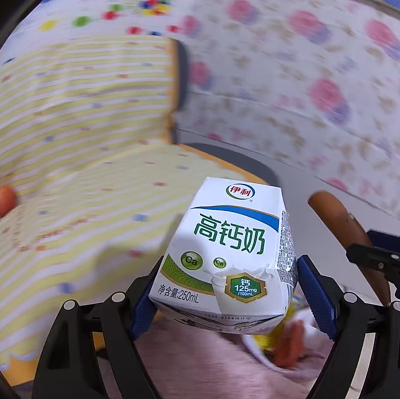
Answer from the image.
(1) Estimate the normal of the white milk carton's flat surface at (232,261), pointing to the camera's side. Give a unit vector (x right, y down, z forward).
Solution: x=-0.05, y=-0.77, z=-0.64
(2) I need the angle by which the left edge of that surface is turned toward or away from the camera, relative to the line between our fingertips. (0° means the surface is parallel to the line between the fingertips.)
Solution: 3° toward
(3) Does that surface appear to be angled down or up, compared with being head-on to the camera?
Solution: up
